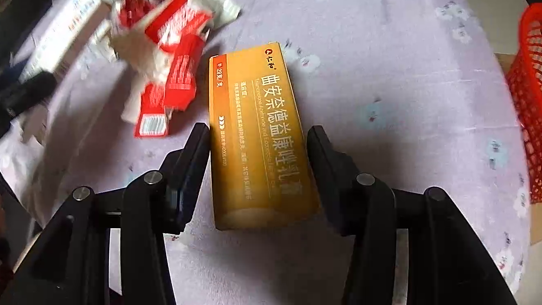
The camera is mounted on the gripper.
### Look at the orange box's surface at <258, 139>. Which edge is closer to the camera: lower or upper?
the lower edge

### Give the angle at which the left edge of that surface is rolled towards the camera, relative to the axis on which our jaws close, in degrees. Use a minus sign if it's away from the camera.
-8

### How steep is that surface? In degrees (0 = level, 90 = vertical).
7°

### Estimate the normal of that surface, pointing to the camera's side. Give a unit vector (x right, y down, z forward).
x=-0.09, y=-0.39, z=-0.92

